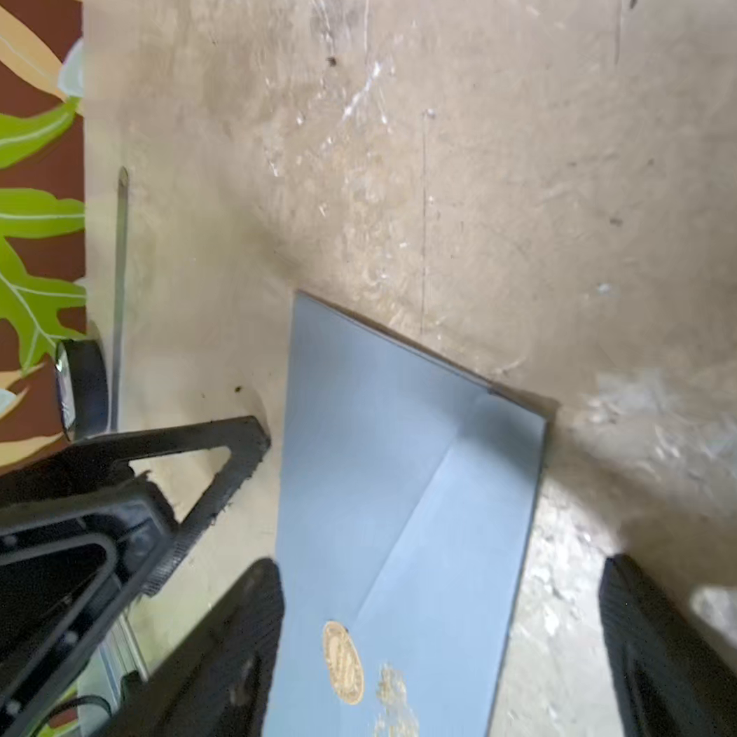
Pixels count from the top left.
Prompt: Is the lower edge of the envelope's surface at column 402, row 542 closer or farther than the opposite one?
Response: farther

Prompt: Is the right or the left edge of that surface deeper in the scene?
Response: the left edge

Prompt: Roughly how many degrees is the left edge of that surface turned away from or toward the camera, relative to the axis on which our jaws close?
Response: away from the camera by 43 degrees

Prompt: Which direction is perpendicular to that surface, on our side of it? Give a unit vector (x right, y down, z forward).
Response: [-0.78, 0.15, -0.61]

